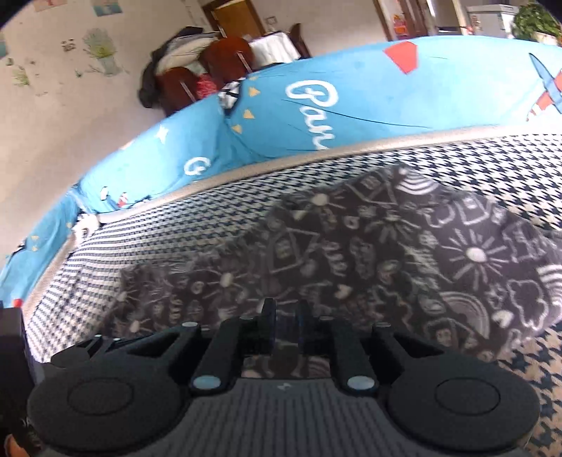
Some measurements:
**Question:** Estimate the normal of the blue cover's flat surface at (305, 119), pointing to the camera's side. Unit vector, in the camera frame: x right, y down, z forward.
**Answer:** [-0.35, 0.39, -0.85]

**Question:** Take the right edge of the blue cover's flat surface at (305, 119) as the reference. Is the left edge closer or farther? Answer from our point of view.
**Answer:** farther

